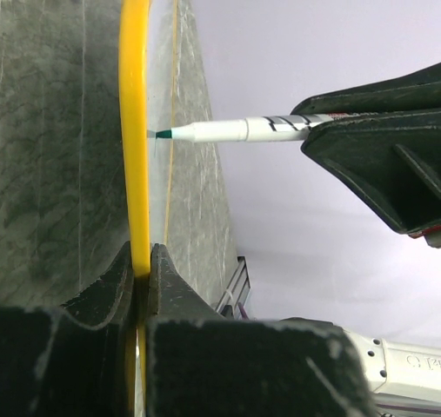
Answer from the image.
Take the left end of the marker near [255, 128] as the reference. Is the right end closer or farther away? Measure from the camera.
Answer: Farther away.
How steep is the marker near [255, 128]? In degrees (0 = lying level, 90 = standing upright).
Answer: 64 degrees.
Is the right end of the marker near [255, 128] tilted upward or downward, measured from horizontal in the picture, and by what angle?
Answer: 6 degrees upward.
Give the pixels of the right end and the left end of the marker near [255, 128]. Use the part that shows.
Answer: [371, 117] and [156, 138]
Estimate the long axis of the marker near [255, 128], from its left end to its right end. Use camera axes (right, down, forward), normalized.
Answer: x=0.97, y=-0.11, z=0.20
